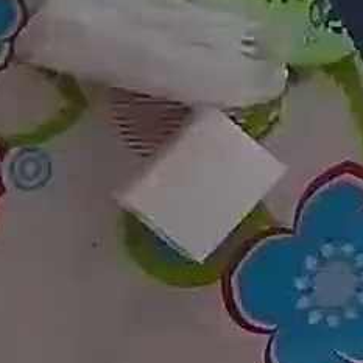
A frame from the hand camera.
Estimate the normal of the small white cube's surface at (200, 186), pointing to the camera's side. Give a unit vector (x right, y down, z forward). (0.25, 0.02, -0.97)
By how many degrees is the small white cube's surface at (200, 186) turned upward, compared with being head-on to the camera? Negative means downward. -1
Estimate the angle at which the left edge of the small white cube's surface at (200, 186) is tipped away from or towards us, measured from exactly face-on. 16 degrees towards us
